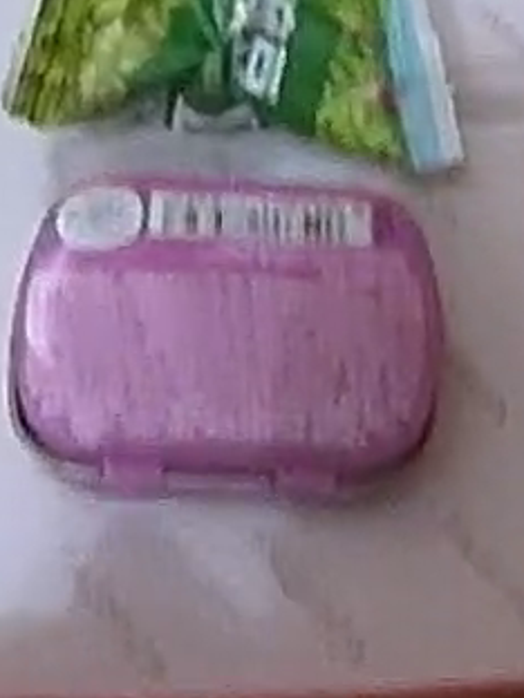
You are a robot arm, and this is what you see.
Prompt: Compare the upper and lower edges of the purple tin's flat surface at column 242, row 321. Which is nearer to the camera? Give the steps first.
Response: Normal (right, down, forward): (0.04, -0.49, -0.87)
Result: the lower edge

